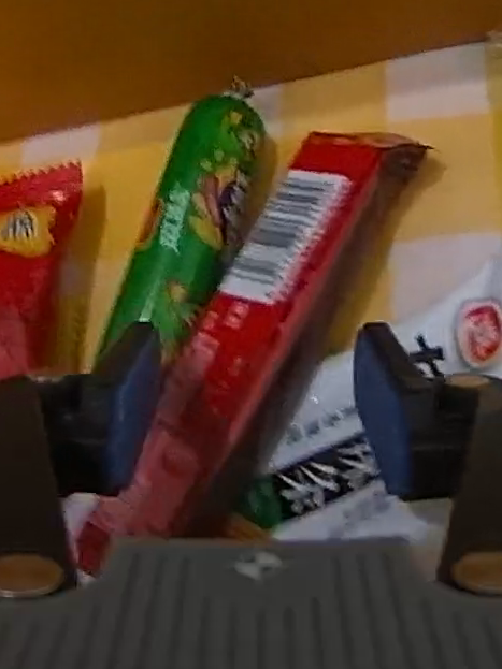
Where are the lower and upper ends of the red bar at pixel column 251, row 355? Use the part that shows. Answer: column 121, row 585 and column 375, row 119
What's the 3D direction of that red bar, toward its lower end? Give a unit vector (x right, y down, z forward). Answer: x=-0.46, y=0.85, z=-0.28
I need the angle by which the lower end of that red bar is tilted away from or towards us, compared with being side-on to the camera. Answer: towards by 16 degrees
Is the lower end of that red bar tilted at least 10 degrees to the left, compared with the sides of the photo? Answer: yes
